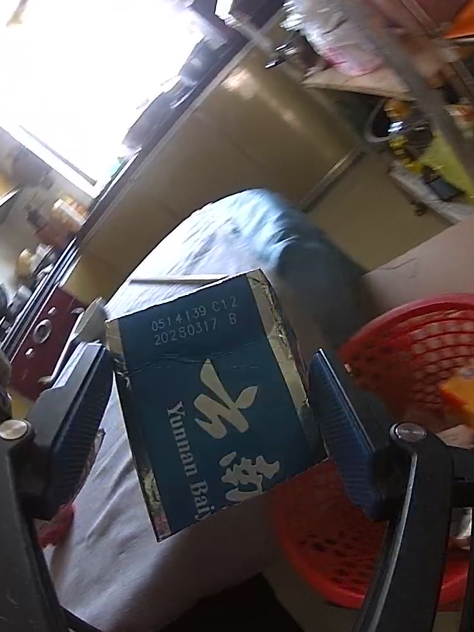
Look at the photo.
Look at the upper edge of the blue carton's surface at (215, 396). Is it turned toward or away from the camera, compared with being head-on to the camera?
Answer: away from the camera
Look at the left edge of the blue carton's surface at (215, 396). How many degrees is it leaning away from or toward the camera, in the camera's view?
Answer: away from the camera by 3 degrees
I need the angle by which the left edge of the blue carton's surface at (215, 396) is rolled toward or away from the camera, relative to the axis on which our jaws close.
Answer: away from the camera by 5 degrees
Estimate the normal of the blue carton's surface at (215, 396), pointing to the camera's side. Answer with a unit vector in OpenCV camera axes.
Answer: (-0.01, -0.34, -0.94)
